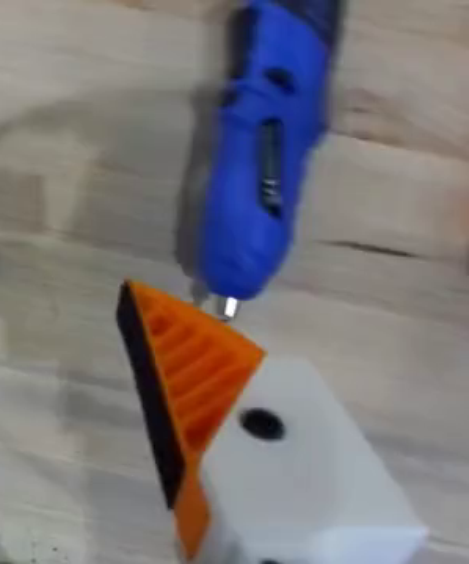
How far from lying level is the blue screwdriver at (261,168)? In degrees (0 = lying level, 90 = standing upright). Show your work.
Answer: Ends: upper (298,0); lower (229,317)
Axis, lower to upper (right, down, forward): [0.20, -0.97, -0.11]
Up: [0.33, 0.22, -0.92]
Result: 3°.
